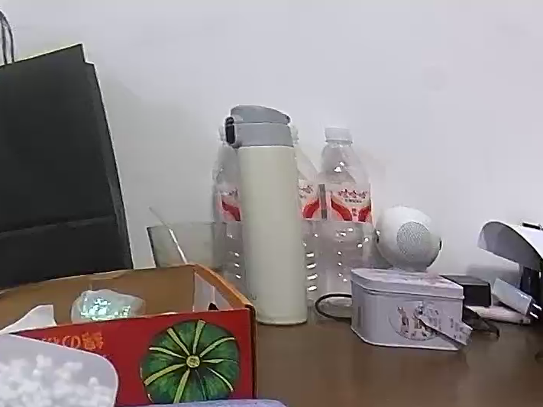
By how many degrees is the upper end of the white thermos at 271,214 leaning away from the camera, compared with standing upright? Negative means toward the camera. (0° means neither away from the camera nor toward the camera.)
-1
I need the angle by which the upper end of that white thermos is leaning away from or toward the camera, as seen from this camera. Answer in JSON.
{"direction": "toward", "degrees": 3}
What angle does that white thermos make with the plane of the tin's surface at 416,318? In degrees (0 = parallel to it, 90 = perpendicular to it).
3 deg
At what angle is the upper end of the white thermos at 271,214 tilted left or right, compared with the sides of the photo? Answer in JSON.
{"direction": "left", "degrees": 6}
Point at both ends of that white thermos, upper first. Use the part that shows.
256,104 and 279,325
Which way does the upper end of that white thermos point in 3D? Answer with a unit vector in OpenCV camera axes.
(-0.05, -1.00, -0.03)
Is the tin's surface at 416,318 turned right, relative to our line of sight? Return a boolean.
true
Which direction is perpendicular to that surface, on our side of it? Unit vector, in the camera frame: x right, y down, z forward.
(0.09, -0.03, -1.00)
